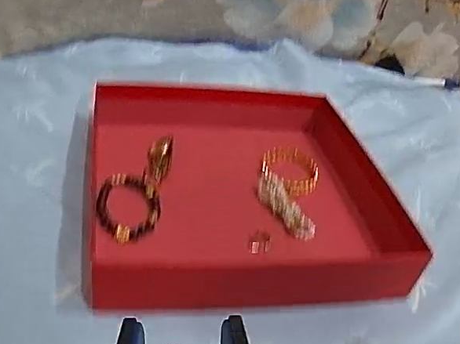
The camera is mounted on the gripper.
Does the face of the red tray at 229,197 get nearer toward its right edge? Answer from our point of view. Nope.
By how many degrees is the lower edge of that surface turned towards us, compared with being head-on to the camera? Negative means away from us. 50
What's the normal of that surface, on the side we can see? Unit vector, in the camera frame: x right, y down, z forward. (0.19, -0.79, -0.59)
